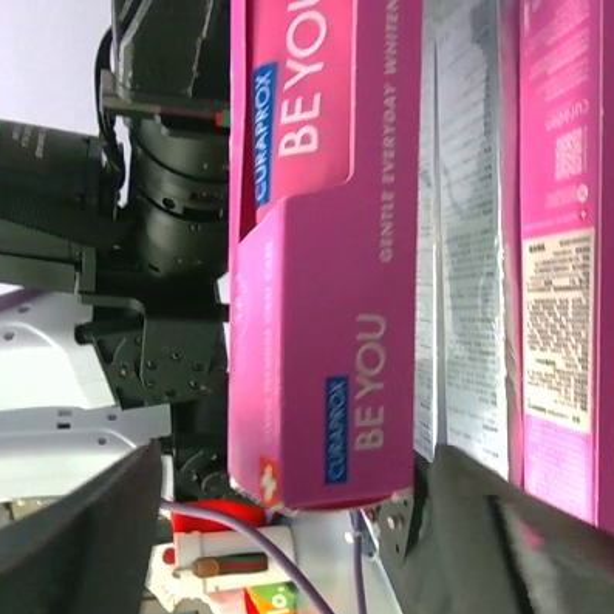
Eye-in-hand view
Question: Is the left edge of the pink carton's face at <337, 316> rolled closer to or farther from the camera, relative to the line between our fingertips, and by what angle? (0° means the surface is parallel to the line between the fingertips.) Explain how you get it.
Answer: Normal (right, down, forward): [0.25, -0.03, -0.97]
Line between the fingertips: [1.00, -0.01, 0.00]
Result: closer to the camera by 14°

